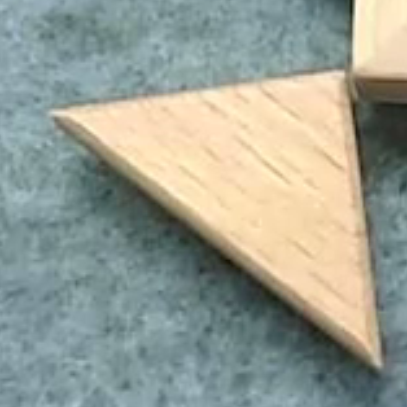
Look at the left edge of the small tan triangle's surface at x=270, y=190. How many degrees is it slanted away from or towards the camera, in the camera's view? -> 8° away
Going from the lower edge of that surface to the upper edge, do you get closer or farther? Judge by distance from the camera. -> farther
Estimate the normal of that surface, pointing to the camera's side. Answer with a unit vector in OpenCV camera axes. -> [-0.19, -0.22, -0.96]
